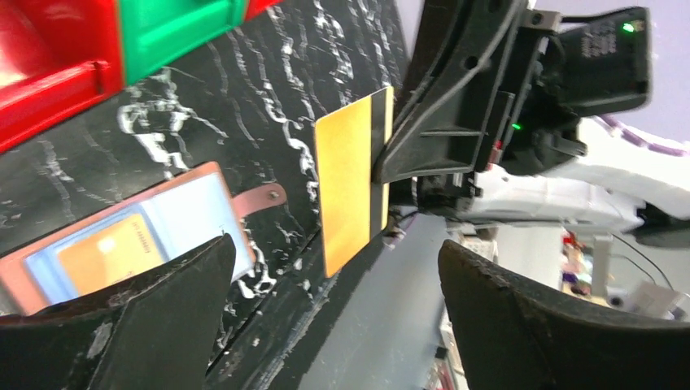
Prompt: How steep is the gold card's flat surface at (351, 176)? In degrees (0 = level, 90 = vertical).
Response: 18 degrees

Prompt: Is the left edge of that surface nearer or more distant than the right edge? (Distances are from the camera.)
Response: nearer

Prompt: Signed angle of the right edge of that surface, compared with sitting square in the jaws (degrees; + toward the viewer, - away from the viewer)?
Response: -50

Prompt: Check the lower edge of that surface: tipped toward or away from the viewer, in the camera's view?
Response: away from the viewer

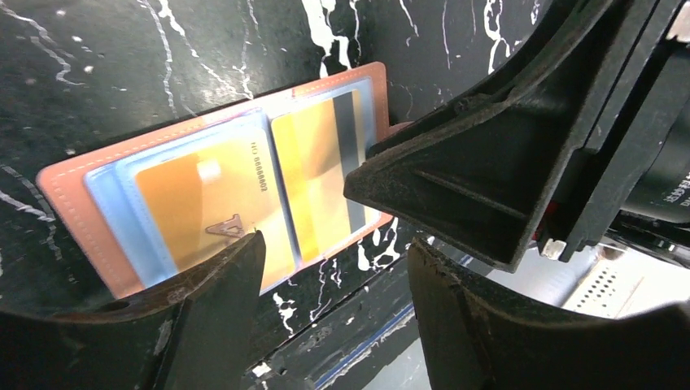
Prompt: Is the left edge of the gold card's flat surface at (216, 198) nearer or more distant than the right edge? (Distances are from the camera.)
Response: nearer

